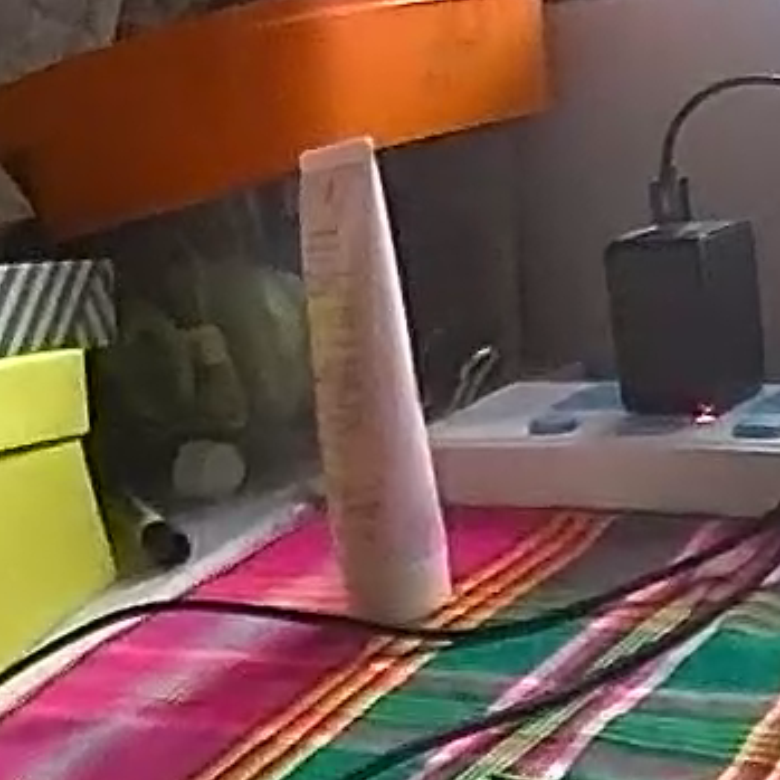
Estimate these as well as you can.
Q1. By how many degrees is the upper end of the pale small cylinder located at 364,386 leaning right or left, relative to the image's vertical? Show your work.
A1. Ends: upper 336,143; lower 404,629
Result: left by 8°

